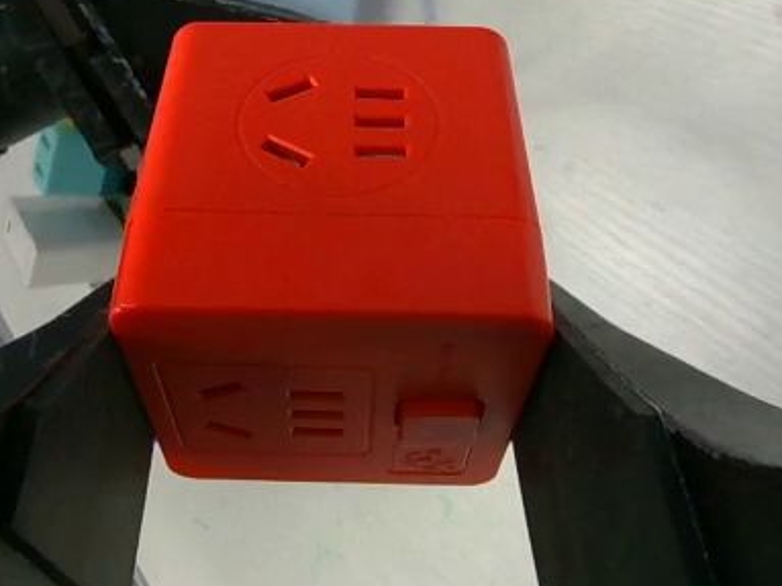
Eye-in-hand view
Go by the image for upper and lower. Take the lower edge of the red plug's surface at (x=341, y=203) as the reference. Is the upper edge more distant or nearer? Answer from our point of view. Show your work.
Normal (right, down, forward): x=0.03, y=-0.47, z=-0.88
Result: More distant.
